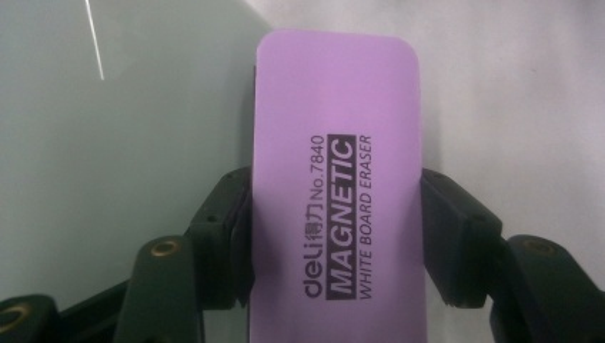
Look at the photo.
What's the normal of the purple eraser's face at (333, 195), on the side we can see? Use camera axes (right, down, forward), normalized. x=0.09, y=-0.15, z=-0.98
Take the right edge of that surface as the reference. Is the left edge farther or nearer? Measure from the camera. nearer
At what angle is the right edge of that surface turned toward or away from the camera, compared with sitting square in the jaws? 5 degrees away from the camera
